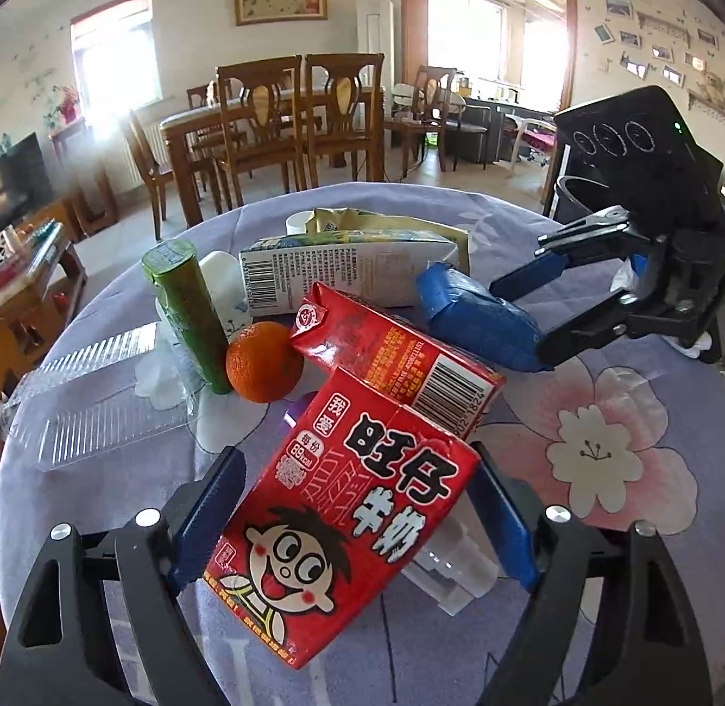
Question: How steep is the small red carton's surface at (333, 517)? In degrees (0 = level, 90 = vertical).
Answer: 23 degrees.

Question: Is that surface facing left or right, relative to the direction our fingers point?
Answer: Left.

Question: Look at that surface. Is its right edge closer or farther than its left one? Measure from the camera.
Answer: Closer.

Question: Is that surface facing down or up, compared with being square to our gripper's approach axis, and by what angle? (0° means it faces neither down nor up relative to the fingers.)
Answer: Up by 38 degrees.

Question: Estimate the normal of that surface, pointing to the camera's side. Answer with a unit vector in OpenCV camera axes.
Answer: (-0.26, -0.39, -0.88)

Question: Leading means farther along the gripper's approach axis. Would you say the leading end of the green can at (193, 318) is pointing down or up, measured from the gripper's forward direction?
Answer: Down.

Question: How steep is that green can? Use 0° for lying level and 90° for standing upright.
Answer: 86 degrees.

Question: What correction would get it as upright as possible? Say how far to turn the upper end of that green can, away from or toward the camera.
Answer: Turn it toward the camera by 4 degrees.

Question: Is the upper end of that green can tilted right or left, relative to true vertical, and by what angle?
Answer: Right by 1 degree.

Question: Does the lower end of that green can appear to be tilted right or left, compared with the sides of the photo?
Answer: Right.

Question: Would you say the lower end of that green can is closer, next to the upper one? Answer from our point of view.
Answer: No.

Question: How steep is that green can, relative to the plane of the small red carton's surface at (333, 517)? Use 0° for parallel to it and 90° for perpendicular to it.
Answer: 65 degrees.

